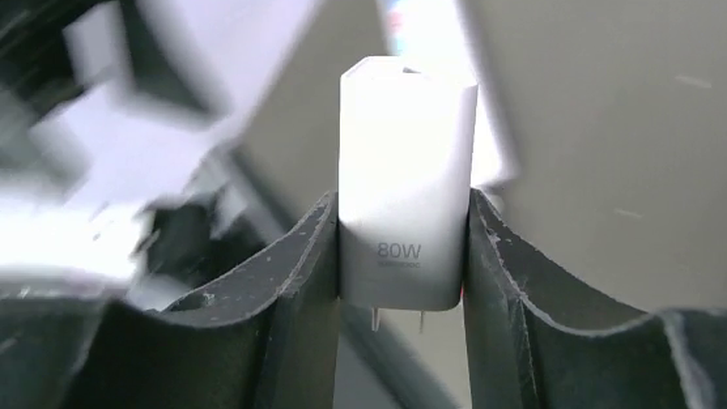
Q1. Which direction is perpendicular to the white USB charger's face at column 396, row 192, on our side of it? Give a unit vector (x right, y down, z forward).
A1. (-0.13, 0.33, -0.94)

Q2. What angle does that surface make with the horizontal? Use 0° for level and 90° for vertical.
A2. 53°

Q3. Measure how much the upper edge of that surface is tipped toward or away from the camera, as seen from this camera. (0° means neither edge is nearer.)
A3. 18° toward

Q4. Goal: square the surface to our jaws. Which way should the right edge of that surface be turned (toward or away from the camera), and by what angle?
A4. Turn it 2° away from the camera

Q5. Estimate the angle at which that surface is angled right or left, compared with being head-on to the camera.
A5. 4° left

